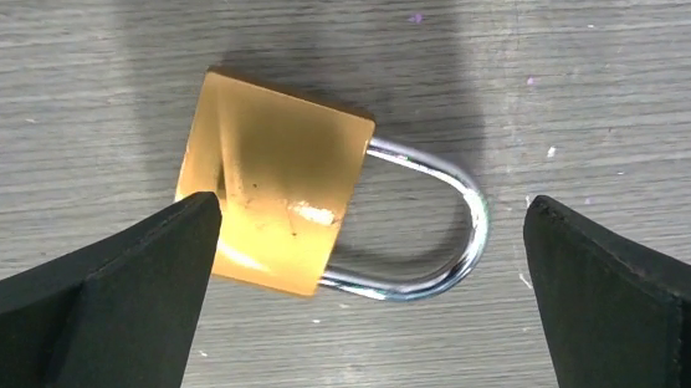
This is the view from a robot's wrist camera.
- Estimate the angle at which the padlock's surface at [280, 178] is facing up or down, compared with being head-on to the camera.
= down by 17 degrees
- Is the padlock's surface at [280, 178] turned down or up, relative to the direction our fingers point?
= up
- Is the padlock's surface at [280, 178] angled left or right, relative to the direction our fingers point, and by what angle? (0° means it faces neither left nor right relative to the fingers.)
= right by 3 degrees
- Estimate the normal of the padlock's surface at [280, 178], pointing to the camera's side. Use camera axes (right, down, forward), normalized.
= x=-0.02, y=0.32, z=-0.95
